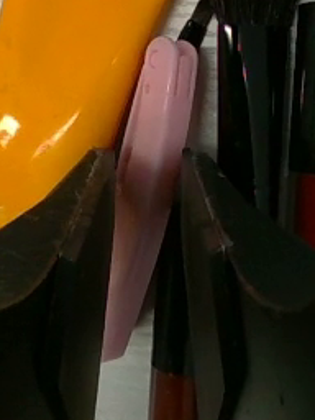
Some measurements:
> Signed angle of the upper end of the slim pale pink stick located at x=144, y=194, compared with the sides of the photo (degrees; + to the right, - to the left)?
11
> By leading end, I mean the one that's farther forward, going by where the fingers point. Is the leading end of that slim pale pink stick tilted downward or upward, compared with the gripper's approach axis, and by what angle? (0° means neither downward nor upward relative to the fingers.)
up by 44°
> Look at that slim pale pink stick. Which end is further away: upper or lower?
lower
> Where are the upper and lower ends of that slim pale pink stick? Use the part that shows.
x=175, y=38 and x=111, y=363
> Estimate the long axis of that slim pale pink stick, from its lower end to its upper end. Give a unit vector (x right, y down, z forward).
x=0.19, y=-0.95, z=-0.24
